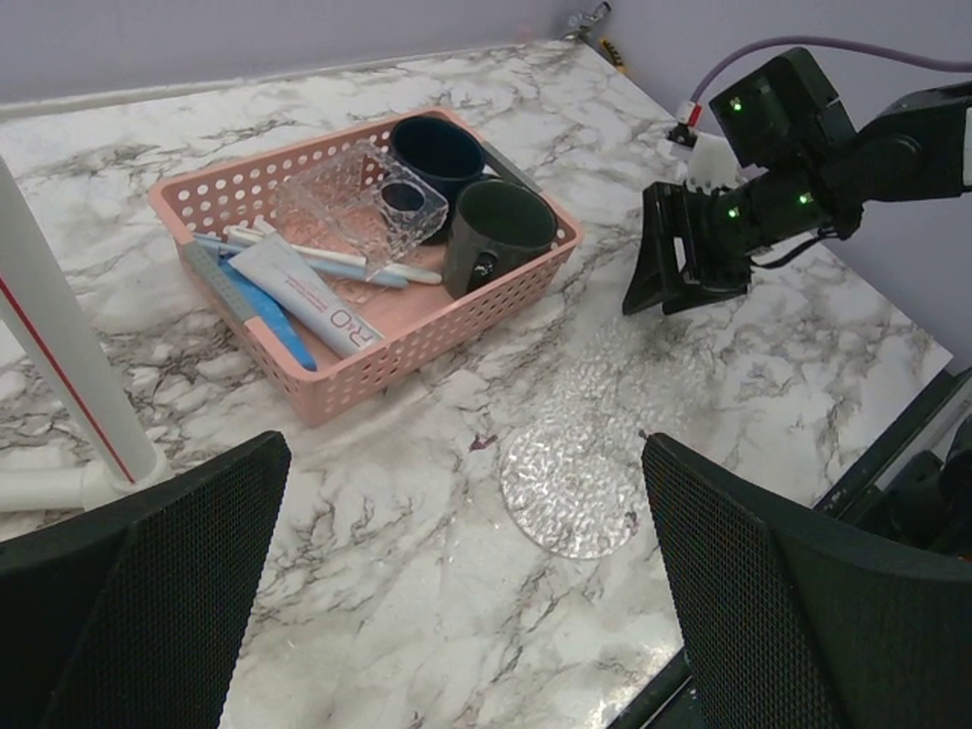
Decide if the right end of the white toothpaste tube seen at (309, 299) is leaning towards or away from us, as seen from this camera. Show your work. Ends: right (368, 353); left (246, 241)
Axis, left to right (right, down, forward): [0.74, 0.64, -0.22]
Result: towards us
